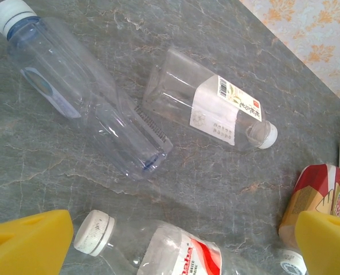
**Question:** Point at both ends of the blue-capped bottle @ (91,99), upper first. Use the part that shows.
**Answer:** (0,3) and (156,169)

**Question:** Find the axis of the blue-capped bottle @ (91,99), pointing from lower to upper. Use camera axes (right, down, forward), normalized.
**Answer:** [-0.65, -0.73, -0.21]

